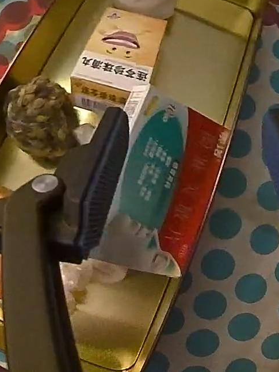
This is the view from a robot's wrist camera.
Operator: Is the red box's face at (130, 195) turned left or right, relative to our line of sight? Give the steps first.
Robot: Normal (right, down, forward): x=0.55, y=0.13, z=-0.82
Result: Right
